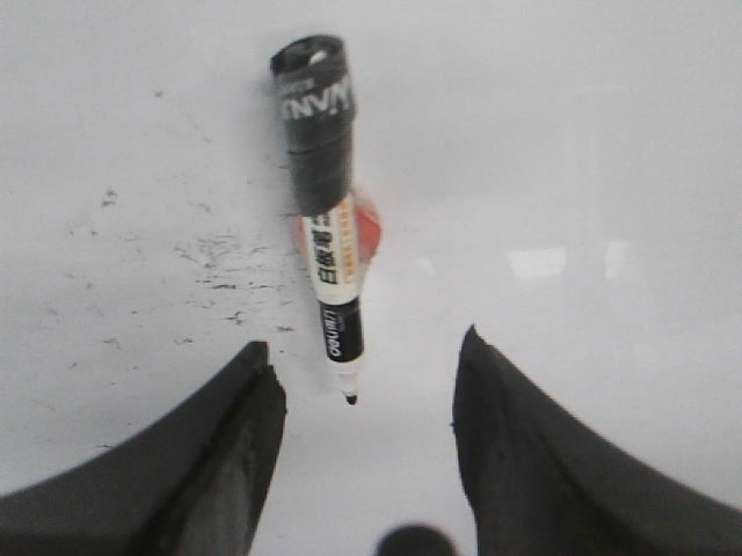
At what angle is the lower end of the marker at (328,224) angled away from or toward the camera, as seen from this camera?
40 degrees away.

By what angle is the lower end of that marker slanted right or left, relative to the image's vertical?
7 degrees right.

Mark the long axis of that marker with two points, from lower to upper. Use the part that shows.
(351,404) and (304,37)

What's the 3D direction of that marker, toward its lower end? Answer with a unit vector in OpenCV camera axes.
x=0.06, y=0.75, z=0.66

